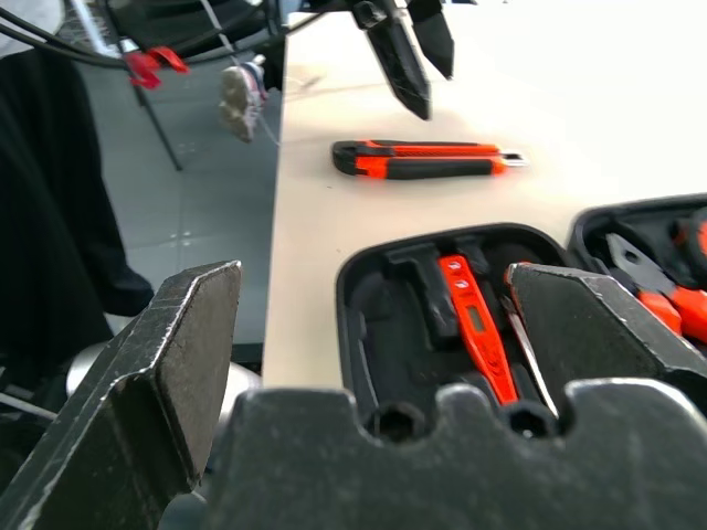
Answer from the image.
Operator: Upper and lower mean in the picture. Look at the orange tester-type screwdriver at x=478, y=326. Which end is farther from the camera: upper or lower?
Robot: upper
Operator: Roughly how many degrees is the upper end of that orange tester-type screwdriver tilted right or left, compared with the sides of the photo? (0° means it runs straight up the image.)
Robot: 21 deg left
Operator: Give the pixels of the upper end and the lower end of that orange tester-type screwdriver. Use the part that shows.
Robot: x=450, y=254 and x=508, y=403
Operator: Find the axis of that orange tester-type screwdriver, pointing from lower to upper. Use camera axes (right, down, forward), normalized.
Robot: x=-0.20, y=-0.82, z=0.54
